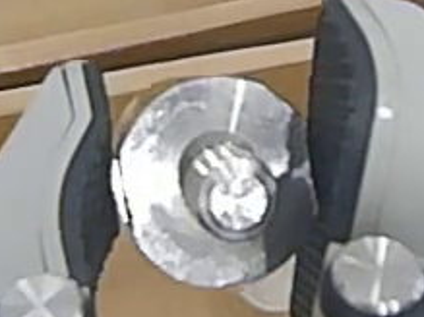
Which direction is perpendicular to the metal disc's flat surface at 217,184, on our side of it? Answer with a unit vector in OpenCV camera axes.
(-0.04, -0.08, -1.00)
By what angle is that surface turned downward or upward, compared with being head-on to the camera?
Up by 3°
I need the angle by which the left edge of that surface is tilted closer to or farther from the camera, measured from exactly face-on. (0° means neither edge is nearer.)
Farther by 2°
